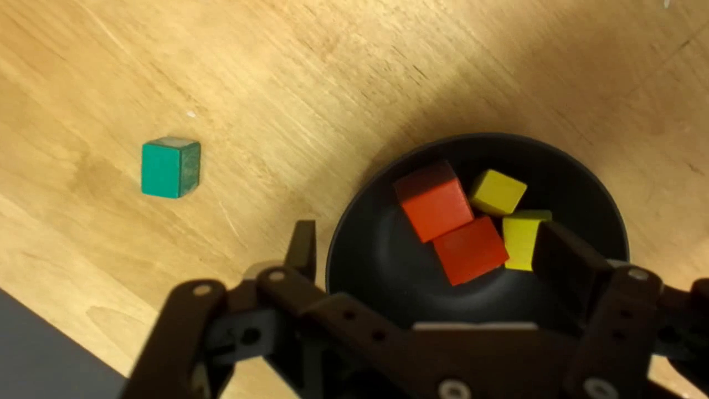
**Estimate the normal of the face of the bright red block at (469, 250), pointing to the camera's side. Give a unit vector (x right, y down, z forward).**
[-0.07, 0.23, -0.97]

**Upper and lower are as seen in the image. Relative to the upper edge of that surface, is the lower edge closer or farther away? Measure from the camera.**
farther away

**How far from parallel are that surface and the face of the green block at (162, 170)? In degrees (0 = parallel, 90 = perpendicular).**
4 deg

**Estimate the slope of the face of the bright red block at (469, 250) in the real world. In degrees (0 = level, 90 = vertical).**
4 deg

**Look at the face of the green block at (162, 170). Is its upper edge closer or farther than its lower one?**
closer

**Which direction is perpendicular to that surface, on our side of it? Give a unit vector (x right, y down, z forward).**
[0.00, 0.27, -0.96]

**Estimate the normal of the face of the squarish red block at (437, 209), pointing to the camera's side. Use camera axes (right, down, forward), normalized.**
[-0.03, 0.33, -0.94]

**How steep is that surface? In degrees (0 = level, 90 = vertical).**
3 deg

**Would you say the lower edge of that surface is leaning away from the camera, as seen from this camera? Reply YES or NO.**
YES

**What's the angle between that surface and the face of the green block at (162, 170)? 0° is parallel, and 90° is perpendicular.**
4 deg

